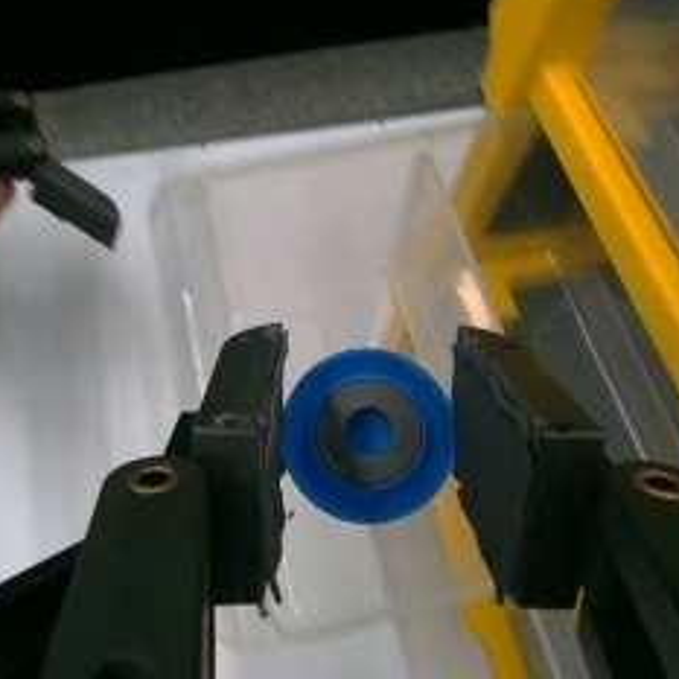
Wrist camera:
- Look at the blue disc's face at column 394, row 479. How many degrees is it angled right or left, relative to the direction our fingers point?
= 4 degrees left
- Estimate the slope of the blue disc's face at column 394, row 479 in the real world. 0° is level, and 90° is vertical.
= 14 degrees
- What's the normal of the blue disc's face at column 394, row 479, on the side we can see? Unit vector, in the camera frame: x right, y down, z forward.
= (0.00, -0.20, -0.98)
